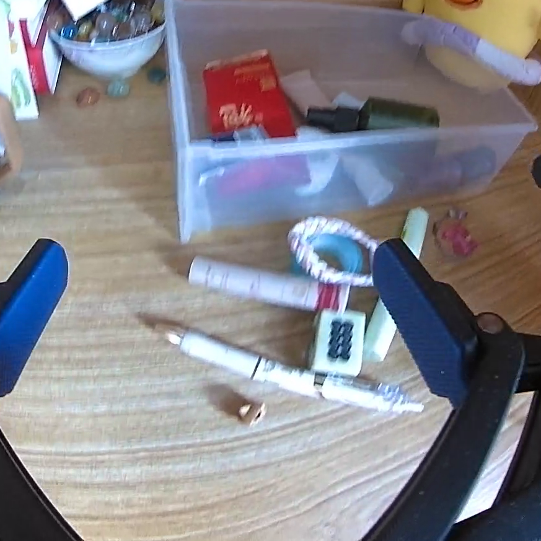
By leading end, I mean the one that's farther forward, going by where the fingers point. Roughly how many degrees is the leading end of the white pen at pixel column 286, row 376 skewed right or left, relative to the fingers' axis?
left by 72°
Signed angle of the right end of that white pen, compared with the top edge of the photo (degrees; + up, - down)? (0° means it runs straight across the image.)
-16
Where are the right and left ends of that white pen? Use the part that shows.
column 424, row 404 and column 152, row 327
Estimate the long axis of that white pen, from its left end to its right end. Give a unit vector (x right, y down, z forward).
(0.95, 0.32, 0.01)
